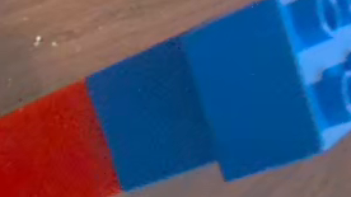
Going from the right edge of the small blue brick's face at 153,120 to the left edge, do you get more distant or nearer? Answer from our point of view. More distant
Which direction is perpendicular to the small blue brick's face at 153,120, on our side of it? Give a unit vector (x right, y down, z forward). [-0.64, 0.23, -0.74]
